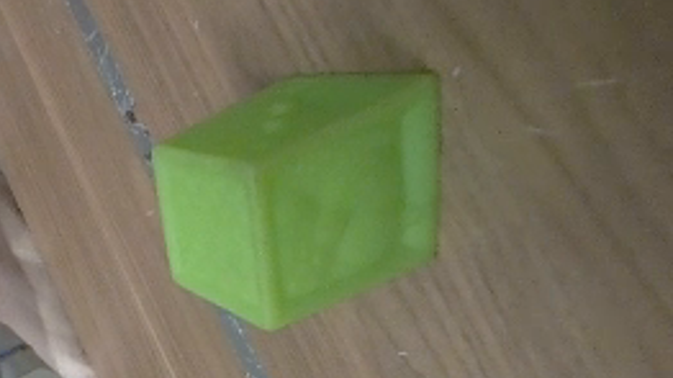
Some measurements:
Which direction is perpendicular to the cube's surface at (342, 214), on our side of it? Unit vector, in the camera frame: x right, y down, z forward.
x=0.68, y=0.17, z=-0.71

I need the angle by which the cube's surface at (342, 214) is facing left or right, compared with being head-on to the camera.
Right by 44 degrees.

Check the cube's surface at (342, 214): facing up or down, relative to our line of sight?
Down.

